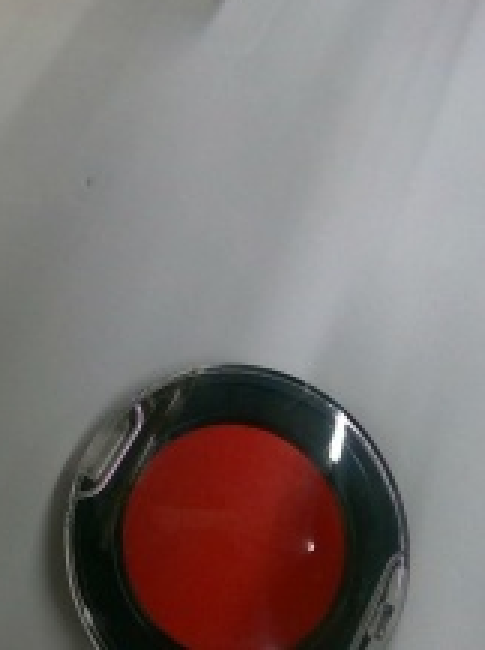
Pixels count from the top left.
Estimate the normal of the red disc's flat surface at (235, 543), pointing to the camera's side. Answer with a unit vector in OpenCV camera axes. (0.13, -0.32, -0.94)
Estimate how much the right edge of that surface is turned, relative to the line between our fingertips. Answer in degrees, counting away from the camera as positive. 1
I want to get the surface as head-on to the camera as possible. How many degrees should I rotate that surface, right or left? turn it 7° left
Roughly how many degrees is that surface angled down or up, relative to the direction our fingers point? 39° up
